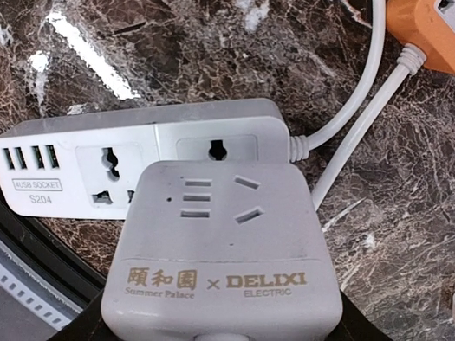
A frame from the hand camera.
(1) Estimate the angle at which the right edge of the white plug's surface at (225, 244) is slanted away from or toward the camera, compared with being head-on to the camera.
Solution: 1 degree away.
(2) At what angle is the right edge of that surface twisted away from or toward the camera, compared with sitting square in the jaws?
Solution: 1 degree away.
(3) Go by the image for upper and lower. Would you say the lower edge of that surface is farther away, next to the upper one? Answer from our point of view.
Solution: No.
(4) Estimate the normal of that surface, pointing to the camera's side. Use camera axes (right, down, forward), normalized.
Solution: [0.02, -0.79, -0.61]
